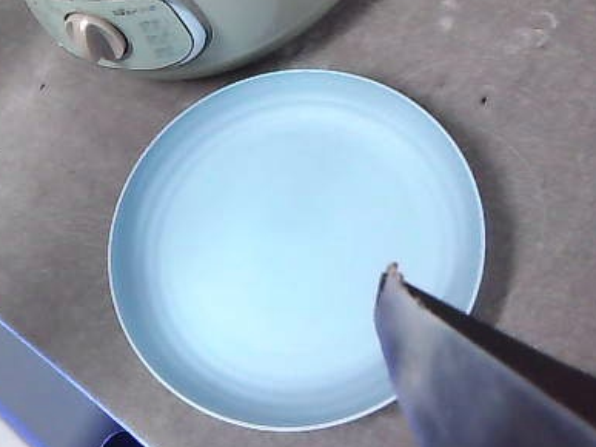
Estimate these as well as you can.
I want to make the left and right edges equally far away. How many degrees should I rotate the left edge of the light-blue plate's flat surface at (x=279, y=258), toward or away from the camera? Turn it toward the camera by 14°
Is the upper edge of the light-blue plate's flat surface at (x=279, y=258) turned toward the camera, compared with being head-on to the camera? Nope
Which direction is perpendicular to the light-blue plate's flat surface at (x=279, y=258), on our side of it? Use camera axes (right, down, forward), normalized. [-0.21, -0.32, -0.92]
